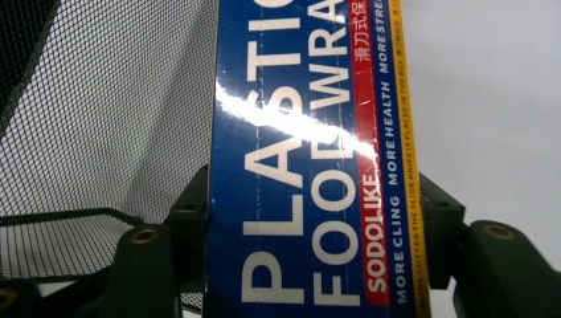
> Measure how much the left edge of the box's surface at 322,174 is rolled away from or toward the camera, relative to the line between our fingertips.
5 degrees away from the camera.
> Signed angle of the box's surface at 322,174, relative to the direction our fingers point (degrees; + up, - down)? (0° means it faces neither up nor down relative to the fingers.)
28
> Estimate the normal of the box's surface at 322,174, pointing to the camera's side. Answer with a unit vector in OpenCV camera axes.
[-0.08, -0.17, -0.98]
